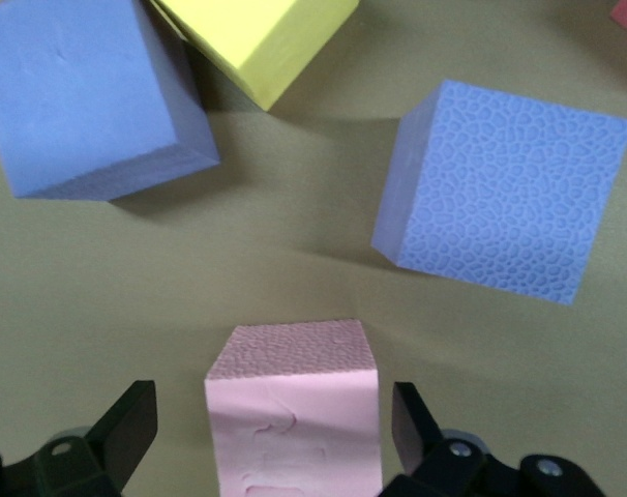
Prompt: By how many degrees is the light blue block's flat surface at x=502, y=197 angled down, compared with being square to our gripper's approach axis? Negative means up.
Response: 1

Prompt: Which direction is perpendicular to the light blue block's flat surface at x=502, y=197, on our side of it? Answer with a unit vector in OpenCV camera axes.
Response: x=-0.01, y=0.10, z=-1.00

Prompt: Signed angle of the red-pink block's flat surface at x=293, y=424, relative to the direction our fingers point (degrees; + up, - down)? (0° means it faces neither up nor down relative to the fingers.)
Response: -2

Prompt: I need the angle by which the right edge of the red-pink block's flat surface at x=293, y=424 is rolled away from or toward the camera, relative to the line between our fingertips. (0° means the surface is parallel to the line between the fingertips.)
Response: 2° toward

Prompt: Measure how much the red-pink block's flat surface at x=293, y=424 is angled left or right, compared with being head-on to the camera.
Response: 3° left

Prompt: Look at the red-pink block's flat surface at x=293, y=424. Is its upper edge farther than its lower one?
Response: No

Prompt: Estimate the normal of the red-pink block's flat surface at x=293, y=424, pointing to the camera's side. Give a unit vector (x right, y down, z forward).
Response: x=0.00, y=0.11, z=-0.99

